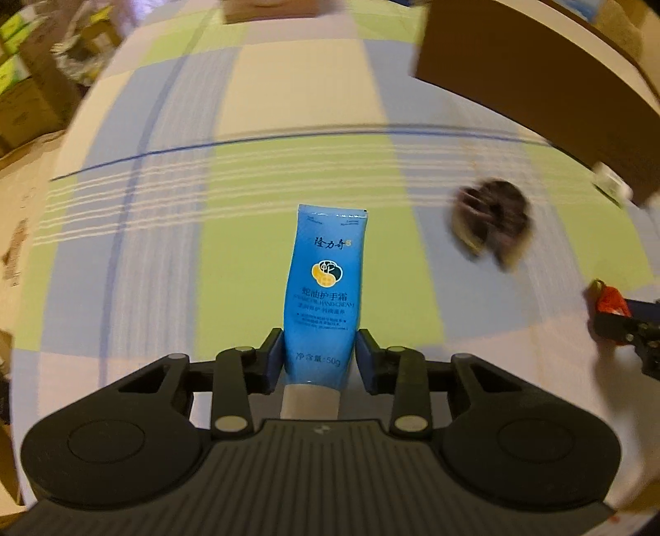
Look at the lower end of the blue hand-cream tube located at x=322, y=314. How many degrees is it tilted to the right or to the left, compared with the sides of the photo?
to the left by 6°
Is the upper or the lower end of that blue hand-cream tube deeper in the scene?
the upper end
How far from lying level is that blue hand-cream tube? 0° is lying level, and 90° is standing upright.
4°
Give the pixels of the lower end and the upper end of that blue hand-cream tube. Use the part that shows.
x=311, y=421 and x=332, y=206
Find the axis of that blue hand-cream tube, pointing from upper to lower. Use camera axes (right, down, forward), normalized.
[-0.09, 0.95, -0.28]
